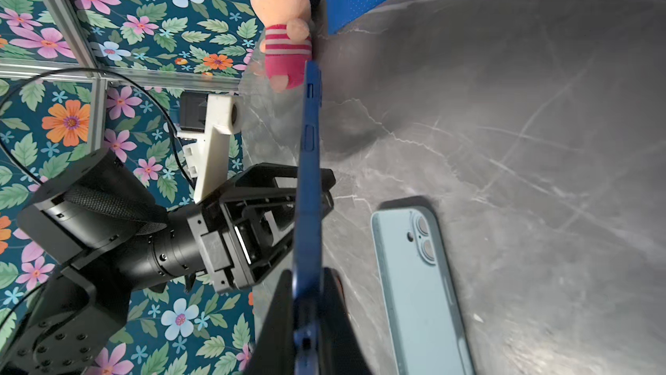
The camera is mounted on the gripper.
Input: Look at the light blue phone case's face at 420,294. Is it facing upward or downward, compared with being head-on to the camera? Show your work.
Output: Normal (right, down, forward): (-0.85, 0.10, -0.52)
Result: Down
